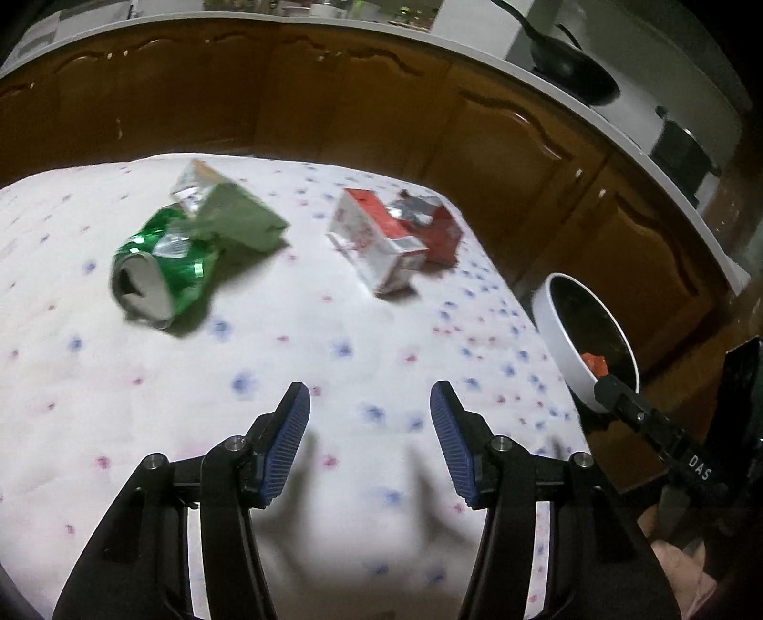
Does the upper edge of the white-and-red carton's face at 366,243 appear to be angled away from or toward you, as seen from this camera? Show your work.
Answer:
Normal (right, down, forward): [-0.75, 0.23, -0.62]
Result: toward
